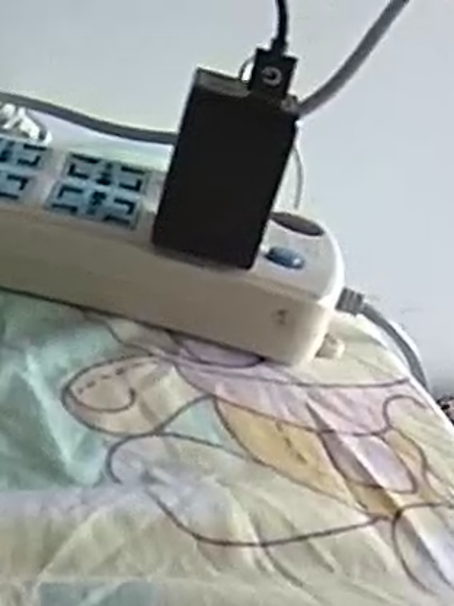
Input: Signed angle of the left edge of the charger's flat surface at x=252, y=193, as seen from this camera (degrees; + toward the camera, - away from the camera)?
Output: -1
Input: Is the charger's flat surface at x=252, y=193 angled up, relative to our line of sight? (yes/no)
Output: No
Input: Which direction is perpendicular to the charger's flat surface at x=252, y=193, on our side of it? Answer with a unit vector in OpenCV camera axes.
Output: (-0.04, 0.43, -0.90)
